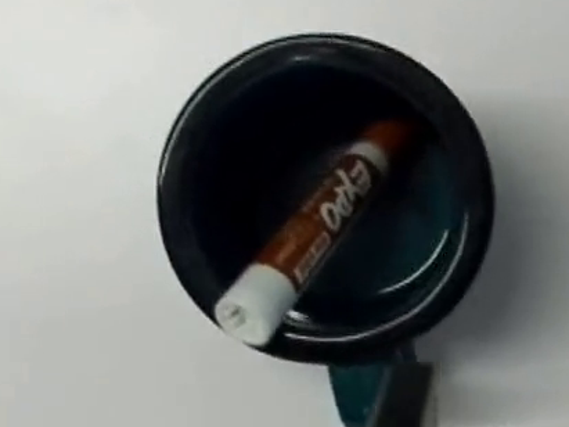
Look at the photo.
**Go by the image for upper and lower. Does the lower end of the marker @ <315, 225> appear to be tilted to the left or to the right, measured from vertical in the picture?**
To the left

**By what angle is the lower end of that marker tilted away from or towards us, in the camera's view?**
Towards us by 44 degrees

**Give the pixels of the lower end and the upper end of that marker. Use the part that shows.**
<233, 336> and <397, 117>

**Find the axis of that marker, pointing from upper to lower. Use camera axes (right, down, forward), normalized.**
x=-0.45, y=0.58, z=-0.68

